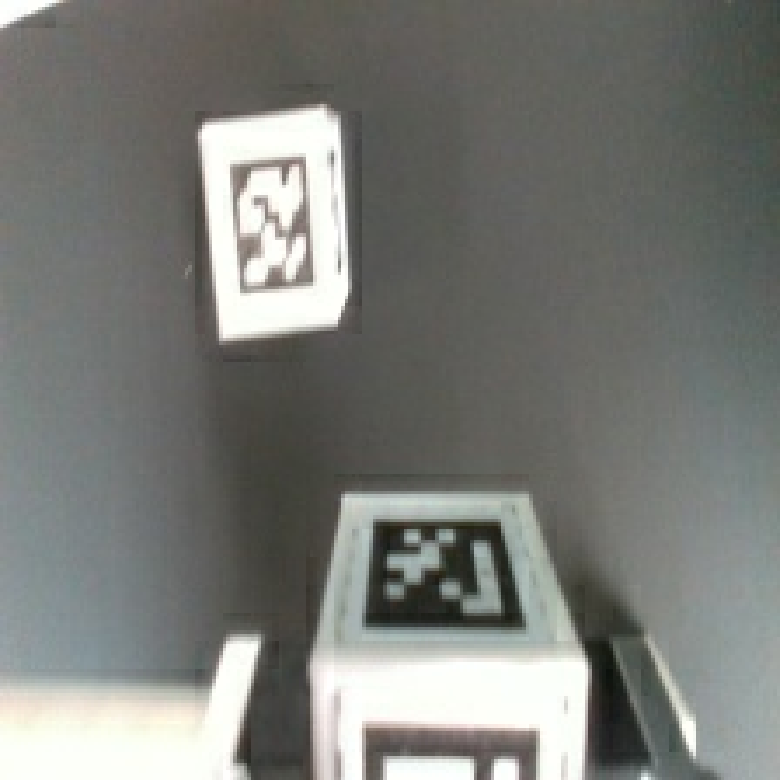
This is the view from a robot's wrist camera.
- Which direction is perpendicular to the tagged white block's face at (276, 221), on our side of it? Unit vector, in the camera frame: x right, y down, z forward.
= (-0.01, 0.24, -0.97)
